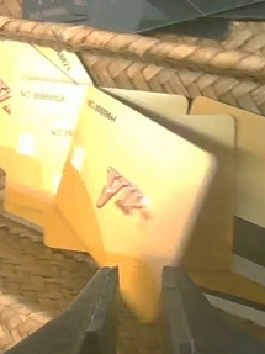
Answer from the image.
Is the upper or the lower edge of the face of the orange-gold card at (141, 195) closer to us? the lower edge
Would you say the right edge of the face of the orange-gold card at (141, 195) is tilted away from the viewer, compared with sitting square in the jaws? no
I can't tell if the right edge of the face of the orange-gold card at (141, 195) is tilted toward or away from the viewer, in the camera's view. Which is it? toward the viewer
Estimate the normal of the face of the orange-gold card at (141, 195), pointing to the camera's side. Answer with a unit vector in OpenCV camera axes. x=-0.61, y=-0.17, z=-0.78
